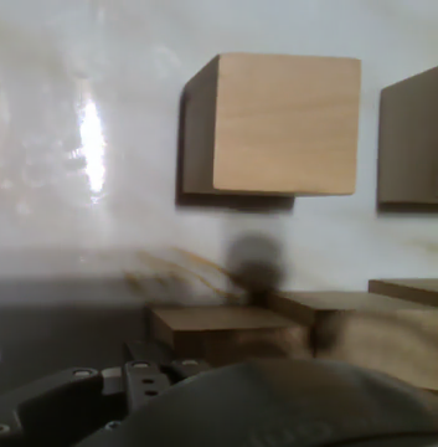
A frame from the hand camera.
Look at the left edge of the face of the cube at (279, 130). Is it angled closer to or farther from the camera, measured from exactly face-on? Closer
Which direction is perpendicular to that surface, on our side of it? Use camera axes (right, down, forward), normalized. x=0.27, y=0.03, z=-0.96
